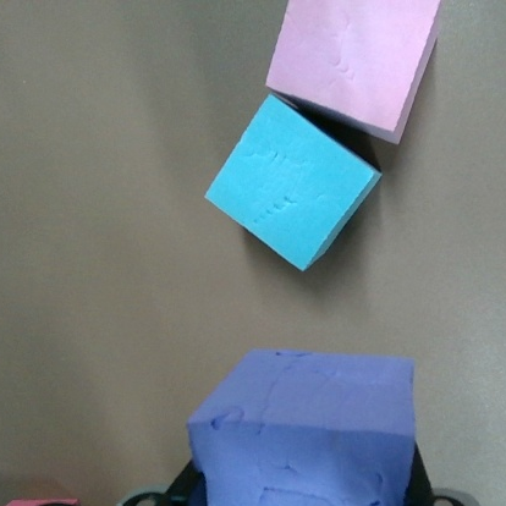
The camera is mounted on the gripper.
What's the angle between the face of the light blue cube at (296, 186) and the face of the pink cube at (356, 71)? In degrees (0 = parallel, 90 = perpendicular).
1 degree.
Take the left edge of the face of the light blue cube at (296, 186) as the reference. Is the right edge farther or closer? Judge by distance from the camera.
Closer.
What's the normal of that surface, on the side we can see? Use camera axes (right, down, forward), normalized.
(-0.32, 0.13, -0.94)
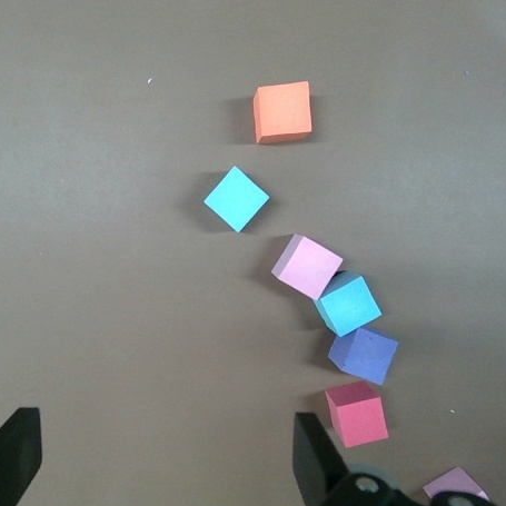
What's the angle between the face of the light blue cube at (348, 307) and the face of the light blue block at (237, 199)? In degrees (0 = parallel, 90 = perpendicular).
1 degree.
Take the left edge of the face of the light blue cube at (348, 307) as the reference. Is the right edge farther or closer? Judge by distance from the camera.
Farther.
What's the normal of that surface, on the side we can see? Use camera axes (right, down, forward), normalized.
(0.11, 0.09, -0.99)
